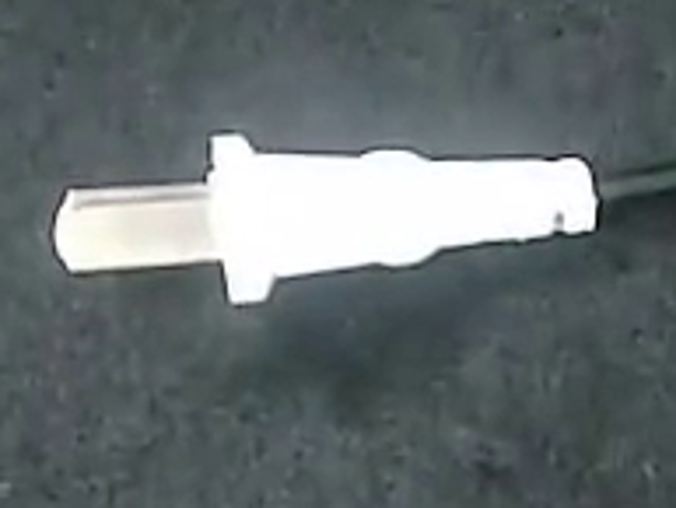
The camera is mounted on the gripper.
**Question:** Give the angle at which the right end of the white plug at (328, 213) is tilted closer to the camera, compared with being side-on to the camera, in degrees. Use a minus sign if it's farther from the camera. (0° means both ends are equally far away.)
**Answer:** -1

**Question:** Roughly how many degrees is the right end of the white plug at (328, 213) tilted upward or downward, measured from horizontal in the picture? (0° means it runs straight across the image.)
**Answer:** 4° upward

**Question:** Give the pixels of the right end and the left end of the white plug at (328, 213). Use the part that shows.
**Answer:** (596, 193) and (52, 232)

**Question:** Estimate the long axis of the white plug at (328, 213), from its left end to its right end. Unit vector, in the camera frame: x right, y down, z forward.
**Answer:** (1.00, -0.08, 0.02)

